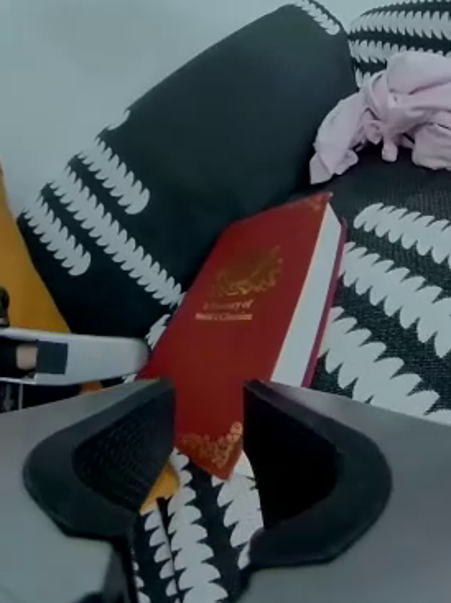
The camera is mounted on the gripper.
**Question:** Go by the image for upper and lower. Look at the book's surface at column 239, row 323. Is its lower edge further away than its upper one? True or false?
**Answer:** False.

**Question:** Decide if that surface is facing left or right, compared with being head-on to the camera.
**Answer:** Left.

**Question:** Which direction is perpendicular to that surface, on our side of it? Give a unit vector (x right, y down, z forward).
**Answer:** x=-0.58, y=-0.52, z=-0.62

